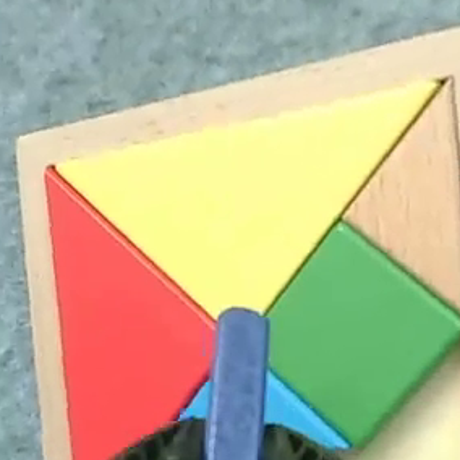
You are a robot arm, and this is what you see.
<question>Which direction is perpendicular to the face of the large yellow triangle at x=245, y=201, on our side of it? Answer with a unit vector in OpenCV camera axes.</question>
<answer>x=-0.47, y=-0.09, z=-0.88</answer>
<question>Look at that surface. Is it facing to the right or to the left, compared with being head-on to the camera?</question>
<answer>Left.</answer>
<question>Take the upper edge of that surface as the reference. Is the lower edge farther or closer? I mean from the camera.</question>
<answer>Closer.</answer>
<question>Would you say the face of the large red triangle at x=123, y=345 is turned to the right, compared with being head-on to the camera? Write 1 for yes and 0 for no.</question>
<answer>0</answer>
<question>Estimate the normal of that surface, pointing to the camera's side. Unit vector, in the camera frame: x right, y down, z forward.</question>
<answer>x=-0.48, y=-0.06, z=-0.88</answer>
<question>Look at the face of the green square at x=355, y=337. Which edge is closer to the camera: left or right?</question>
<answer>Right.</answer>
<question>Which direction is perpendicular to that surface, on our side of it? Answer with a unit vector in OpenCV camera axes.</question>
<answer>x=-0.47, y=-0.07, z=-0.88</answer>
